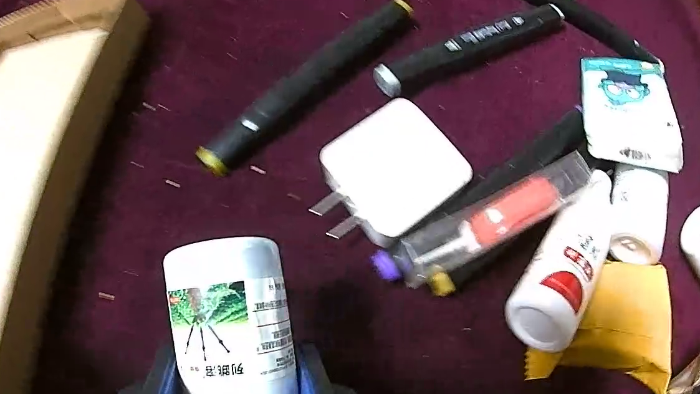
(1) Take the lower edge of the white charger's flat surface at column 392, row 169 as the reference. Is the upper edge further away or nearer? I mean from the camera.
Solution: Further away
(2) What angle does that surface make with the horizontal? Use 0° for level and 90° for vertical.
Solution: 1°
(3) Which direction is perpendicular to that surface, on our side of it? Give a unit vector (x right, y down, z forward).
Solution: [-0.04, -0.33, -0.94]
